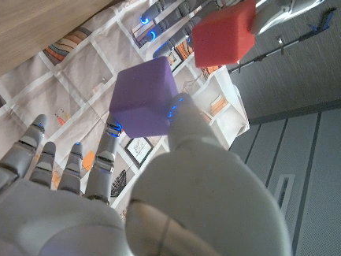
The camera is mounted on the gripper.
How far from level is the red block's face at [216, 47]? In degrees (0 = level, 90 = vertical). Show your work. Normal (right, down, forward): x=-0.47, y=0.52, z=-0.72
Up: x=0.51, y=0.78, z=0.36
Result: 85°
